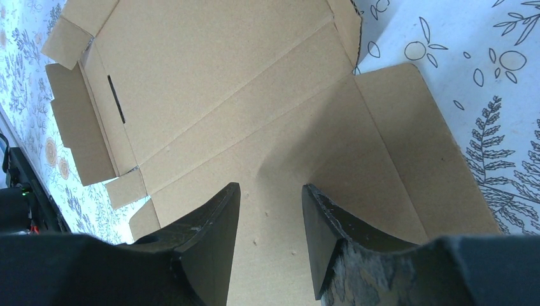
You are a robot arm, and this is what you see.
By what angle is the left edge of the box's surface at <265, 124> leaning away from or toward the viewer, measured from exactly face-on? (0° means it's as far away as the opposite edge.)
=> away by 34°
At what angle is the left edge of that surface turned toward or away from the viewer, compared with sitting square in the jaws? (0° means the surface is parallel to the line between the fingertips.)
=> away by 32°
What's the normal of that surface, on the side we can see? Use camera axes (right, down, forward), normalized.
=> x=-0.55, y=0.09, z=-0.83
